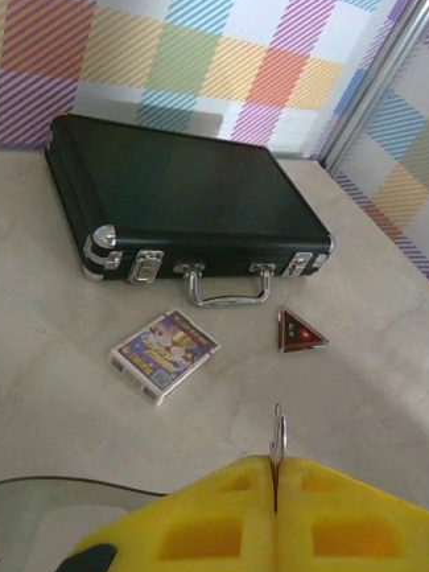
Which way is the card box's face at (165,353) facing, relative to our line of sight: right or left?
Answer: right
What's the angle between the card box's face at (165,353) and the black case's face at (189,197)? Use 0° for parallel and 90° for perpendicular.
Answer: 1°
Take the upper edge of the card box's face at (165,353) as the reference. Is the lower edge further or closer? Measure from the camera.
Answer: closer
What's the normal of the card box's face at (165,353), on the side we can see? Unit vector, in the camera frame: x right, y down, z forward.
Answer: (0.35, -0.68, -0.64)
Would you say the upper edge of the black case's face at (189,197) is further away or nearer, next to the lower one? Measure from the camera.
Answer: further away
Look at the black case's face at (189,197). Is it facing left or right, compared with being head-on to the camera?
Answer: right
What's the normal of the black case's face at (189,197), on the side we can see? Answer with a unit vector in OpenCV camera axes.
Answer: (0.38, -0.68, -0.63)
